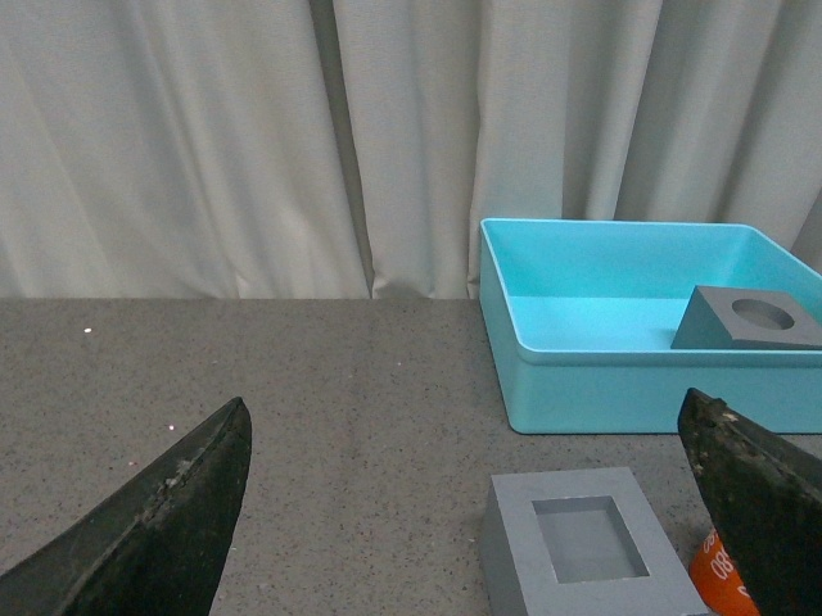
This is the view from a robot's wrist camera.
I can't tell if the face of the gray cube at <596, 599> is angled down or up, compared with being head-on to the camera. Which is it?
Up.

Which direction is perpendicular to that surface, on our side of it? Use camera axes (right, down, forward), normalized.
[0.04, -0.83, -0.56]

